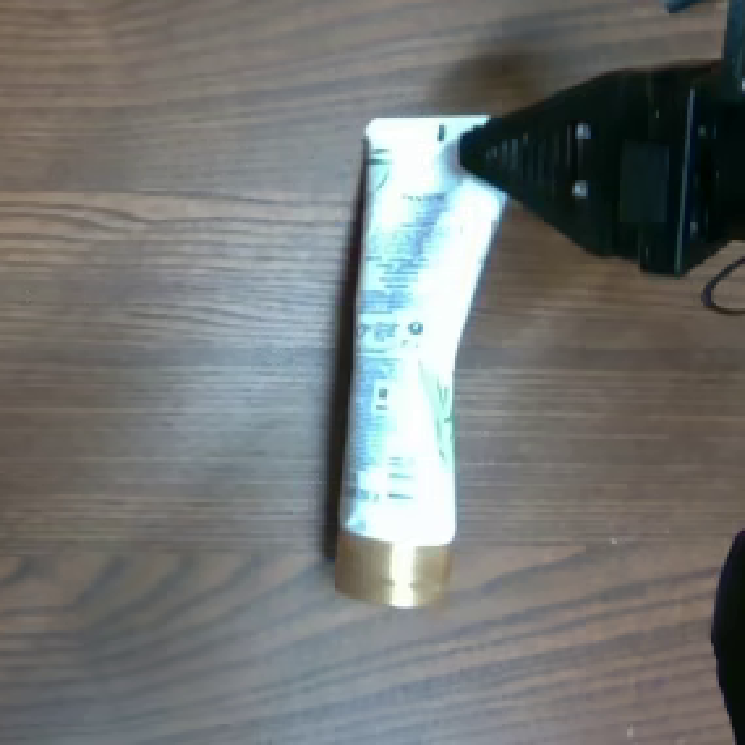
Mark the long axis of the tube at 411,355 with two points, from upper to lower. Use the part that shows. 435,114 and 386,604
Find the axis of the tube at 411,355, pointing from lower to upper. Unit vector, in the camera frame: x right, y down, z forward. [0.11, -0.99, 0.08]
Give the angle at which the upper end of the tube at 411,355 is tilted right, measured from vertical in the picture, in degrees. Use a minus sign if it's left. 6
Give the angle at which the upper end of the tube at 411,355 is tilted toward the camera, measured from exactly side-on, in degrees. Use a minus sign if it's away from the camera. -7
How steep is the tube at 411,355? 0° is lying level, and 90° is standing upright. 2 degrees.
